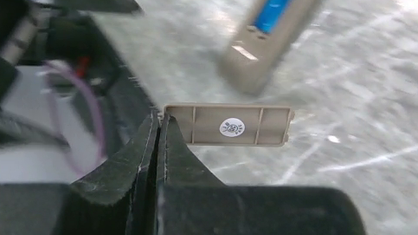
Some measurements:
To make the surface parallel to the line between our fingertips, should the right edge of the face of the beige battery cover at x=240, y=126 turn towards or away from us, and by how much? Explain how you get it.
Normal (right, down, forward): x=0.07, y=0.52, z=-0.85
Line between the fingertips: x=1.00, y=0.00, z=0.09
Result: turn it 1 deg away from us
